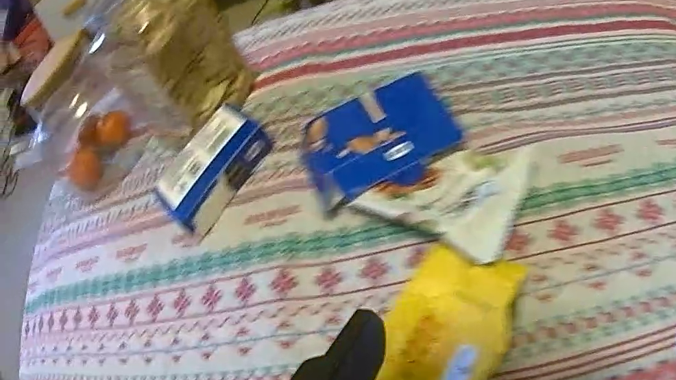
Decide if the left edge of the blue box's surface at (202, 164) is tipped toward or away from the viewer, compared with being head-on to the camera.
Away.
